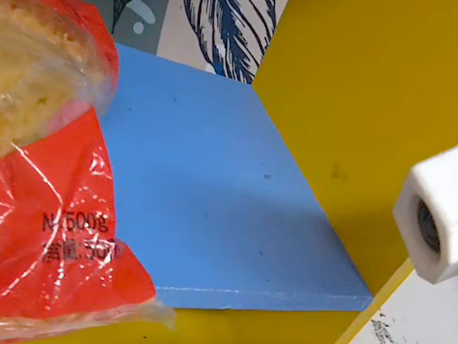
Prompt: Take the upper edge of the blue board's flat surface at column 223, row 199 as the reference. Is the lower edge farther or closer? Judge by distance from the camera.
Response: Closer

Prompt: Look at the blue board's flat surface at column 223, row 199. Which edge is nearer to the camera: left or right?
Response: Left

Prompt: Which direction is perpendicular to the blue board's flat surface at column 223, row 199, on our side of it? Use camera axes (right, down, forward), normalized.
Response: (0.42, -0.78, -0.47)

